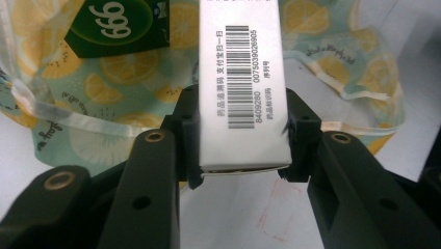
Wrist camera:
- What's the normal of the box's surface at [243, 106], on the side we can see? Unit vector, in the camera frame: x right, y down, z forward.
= x=-0.03, y=-0.30, z=-0.95
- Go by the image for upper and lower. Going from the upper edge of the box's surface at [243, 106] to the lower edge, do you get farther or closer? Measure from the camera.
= closer
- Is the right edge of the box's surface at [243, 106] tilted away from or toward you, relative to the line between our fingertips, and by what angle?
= toward me by 2°
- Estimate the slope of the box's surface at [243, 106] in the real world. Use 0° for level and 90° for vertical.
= 13°
